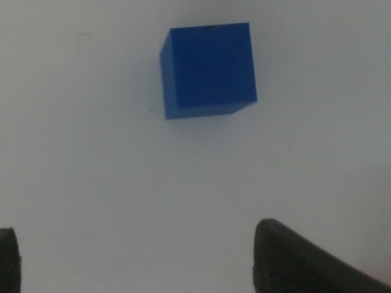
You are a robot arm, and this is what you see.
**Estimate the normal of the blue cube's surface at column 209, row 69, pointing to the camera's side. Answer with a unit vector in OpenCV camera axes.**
[0.20, -0.05, -0.98]

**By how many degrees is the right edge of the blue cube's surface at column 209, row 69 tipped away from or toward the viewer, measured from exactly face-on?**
14° away

